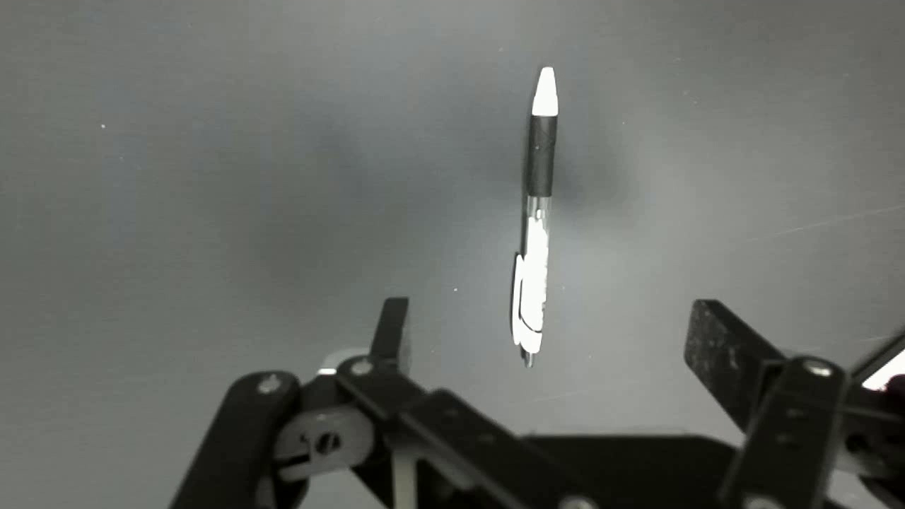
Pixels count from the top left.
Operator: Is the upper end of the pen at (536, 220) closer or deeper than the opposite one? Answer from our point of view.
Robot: closer
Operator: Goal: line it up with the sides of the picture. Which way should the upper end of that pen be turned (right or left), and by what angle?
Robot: turn it left by 5°
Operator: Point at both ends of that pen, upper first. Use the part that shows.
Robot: (548, 66) and (523, 366)
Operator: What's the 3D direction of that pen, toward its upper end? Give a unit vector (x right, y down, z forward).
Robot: x=0.03, y=-0.95, z=-0.30
